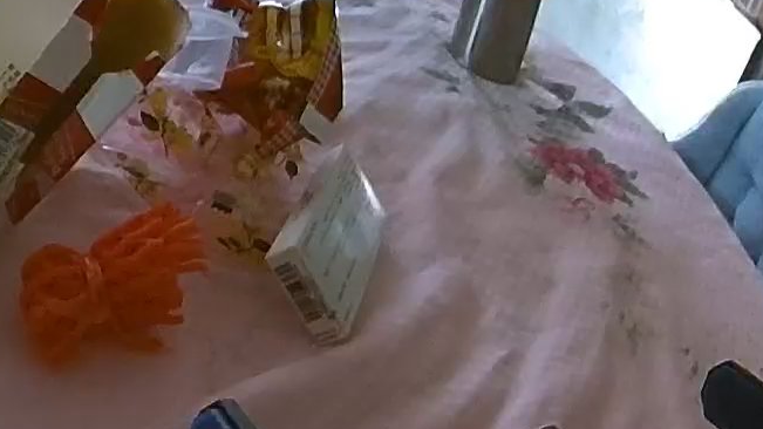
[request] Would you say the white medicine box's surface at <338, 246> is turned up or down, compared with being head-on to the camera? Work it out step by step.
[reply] Normal (right, down, forward): (0.85, -0.38, -0.38)
Result: up
